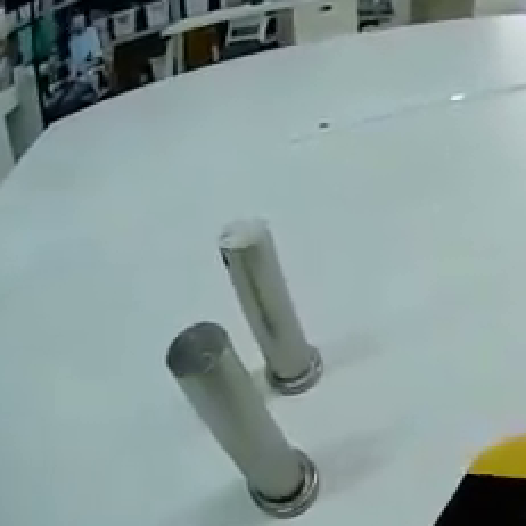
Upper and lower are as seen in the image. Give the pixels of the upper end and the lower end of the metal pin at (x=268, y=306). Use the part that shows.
(x=239, y=220) and (x=304, y=390)
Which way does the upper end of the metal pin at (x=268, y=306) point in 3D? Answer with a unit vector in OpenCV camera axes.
[-0.28, -0.82, -0.50]
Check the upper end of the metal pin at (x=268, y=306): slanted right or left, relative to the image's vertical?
Left
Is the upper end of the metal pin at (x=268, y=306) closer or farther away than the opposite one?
Closer
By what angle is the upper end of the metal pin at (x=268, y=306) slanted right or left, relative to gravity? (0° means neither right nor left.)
0°
